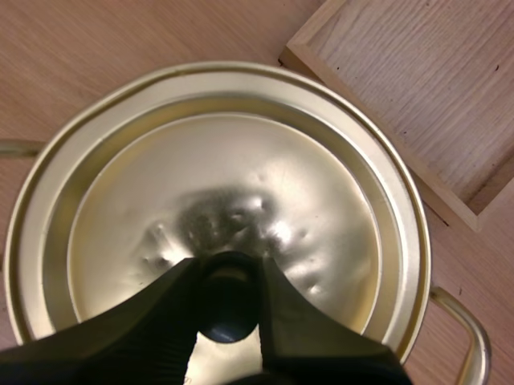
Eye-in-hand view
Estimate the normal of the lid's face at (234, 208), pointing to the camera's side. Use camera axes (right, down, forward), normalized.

x=0.03, y=0.09, z=-1.00

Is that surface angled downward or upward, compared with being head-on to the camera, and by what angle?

downward by 8°

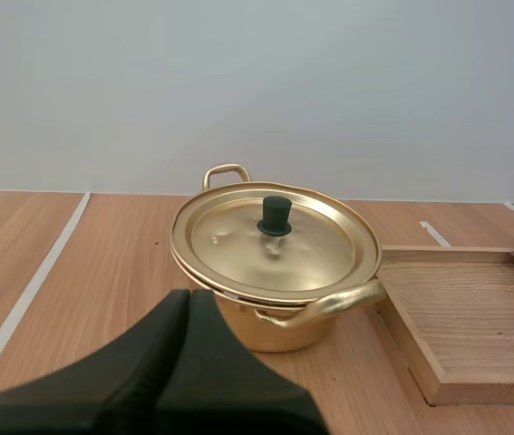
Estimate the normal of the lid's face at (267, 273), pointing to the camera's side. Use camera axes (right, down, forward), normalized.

x=0.08, y=-0.86, z=-0.51

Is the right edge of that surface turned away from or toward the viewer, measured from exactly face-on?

away from the viewer

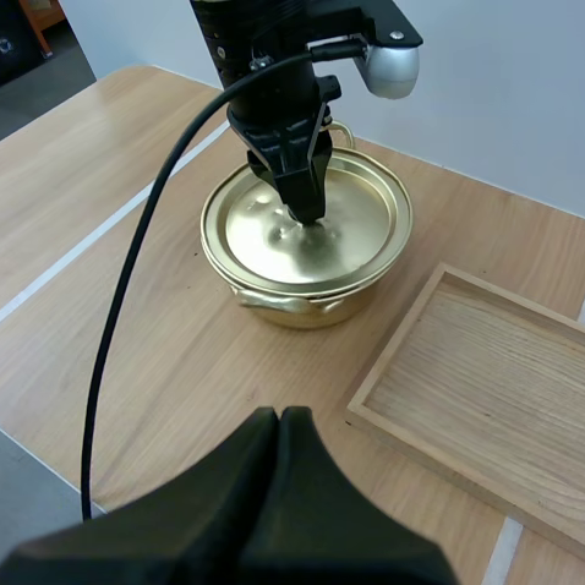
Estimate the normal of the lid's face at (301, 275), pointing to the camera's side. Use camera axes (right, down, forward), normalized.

x=-0.09, y=-0.61, z=-0.79

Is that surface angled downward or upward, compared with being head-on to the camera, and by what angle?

upward by 39°

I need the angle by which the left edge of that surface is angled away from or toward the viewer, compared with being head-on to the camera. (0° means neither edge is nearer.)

away from the viewer by 5°

